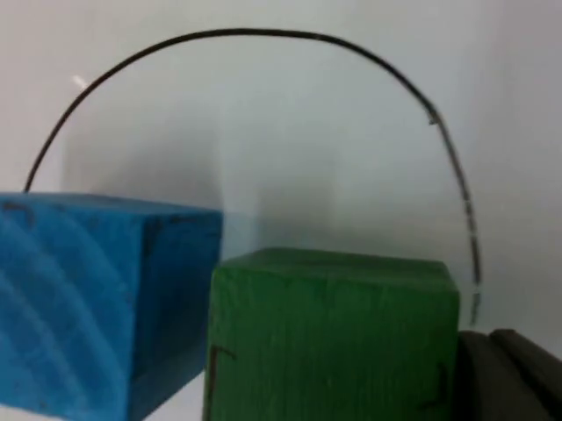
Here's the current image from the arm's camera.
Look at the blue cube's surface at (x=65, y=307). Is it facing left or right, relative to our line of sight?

Left.

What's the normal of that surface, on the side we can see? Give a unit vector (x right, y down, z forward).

(-0.27, -0.03, -0.96)

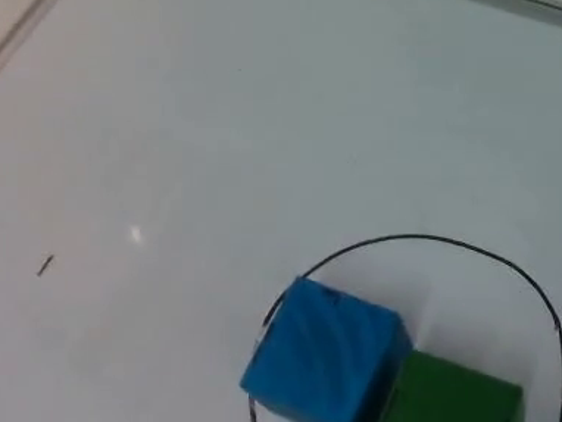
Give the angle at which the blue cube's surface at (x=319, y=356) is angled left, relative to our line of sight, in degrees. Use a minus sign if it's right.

14

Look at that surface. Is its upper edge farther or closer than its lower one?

Farther.

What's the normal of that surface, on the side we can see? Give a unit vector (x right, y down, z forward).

(-0.26, -0.41, -0.87)

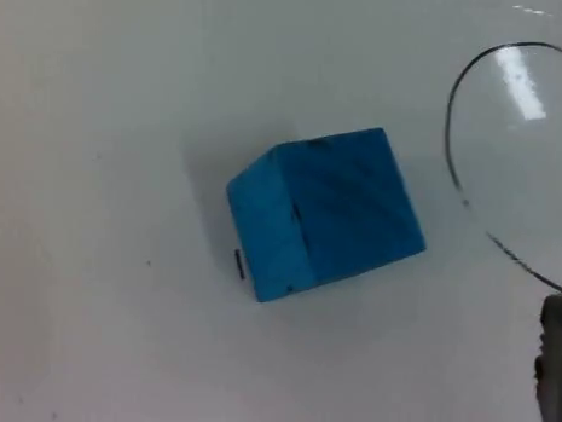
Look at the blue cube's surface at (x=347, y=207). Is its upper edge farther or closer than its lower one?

Farther.

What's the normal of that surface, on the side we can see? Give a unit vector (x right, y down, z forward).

(0.38, -0.29, -0.88)

